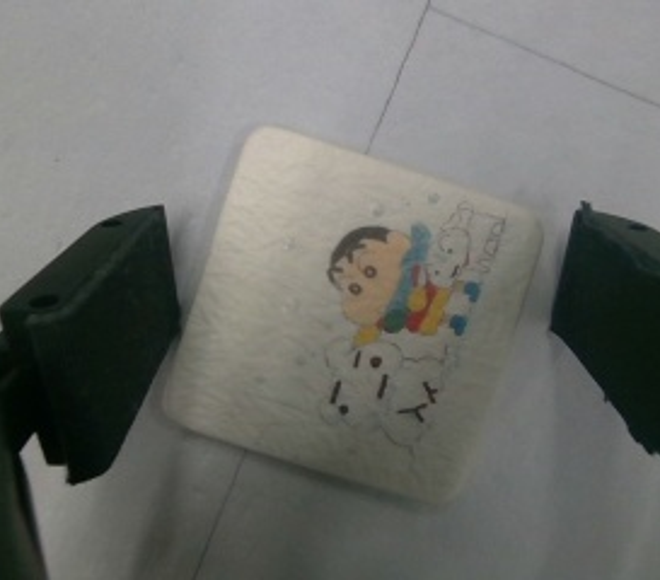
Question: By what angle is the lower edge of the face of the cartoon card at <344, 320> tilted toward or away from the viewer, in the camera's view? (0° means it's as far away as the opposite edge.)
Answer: 6 degrees away from the viewer

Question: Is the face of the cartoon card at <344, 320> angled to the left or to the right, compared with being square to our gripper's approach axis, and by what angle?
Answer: 1 degree to the right

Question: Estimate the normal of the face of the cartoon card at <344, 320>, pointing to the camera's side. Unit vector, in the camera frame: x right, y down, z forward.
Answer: [0.01, 0.04, -1.00]

